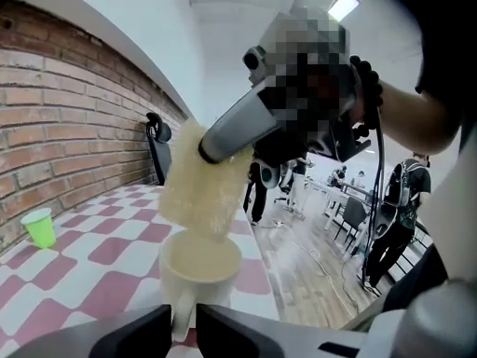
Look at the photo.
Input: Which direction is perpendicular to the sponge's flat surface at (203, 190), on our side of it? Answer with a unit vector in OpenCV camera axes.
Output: (0.28, -0.05, -0.96)
